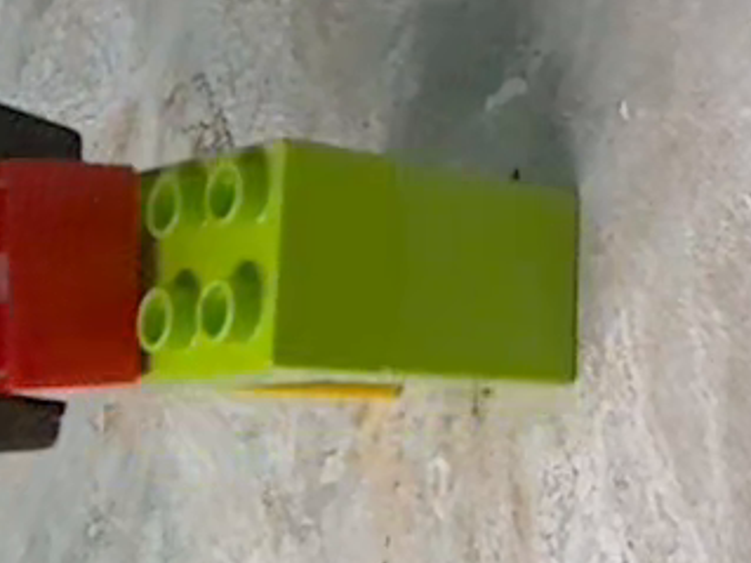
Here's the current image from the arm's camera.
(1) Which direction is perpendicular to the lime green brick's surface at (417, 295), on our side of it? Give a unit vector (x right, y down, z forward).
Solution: (0.53, -0.05, -0.85)
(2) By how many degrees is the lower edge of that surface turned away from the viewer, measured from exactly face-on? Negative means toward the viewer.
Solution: -3
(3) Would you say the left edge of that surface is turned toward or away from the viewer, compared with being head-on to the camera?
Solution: toward the viewer
